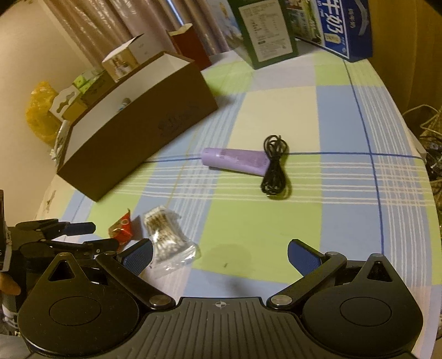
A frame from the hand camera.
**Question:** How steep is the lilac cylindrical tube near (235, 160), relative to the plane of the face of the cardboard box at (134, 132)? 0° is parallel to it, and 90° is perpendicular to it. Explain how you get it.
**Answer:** Ends: left (201, 155); right (269, 166)
Axis, right to left (right, down, forward): [-0.94, -0.17, 0.30]
Other normal: [0.45, 0.62, -0.65]
Result: 46°.

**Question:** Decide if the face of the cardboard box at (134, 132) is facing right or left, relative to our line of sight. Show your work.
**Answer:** Normal (right, down, forward): [0.45, 0.62, -0.65]
Result: Right.

